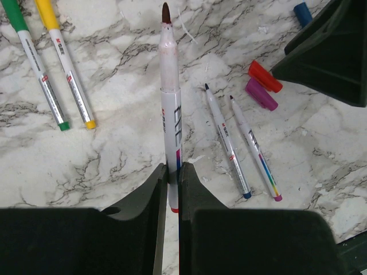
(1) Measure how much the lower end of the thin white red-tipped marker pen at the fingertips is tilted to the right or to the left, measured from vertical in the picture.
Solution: right by 3 degrees
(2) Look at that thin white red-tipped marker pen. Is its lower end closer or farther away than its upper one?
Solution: farther away
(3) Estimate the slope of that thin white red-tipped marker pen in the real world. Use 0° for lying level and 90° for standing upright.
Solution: 28 degrees
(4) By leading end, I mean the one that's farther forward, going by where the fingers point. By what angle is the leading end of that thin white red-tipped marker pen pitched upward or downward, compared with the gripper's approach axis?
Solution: up by 75 degrees
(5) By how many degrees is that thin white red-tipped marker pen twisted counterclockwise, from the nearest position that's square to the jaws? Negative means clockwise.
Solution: 0
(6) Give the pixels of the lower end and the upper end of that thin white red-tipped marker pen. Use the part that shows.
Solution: 176,212 and 166,3
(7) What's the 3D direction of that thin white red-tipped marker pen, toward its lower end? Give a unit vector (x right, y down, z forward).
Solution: x=0.01, y=0.82, z=0.57
